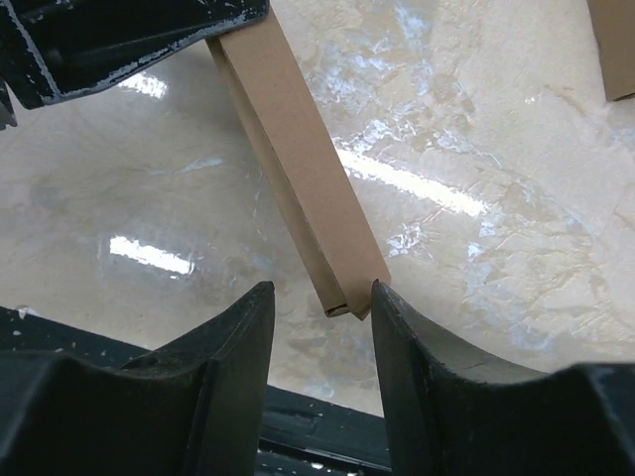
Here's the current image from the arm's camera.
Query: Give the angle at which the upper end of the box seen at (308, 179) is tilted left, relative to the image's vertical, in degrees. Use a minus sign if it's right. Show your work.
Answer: Ends: upper (240, 25); lower (369, 316)
Result: 24
